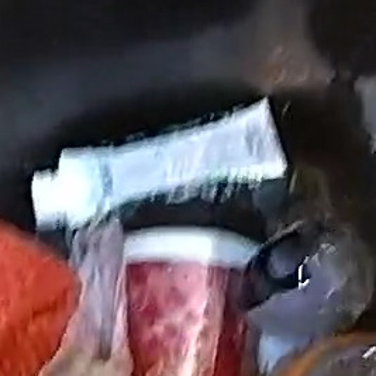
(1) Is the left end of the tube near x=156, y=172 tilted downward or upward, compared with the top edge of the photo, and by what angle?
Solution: Downward by 14 degrees.
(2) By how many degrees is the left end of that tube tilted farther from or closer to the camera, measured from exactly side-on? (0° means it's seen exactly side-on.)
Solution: Farther from the camera by 2 degrees.
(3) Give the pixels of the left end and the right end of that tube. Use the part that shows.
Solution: x=30, y=202 and x=281, y=138
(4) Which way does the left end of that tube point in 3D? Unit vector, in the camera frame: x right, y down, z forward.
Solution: (-0.97, 0.25, 0.00)
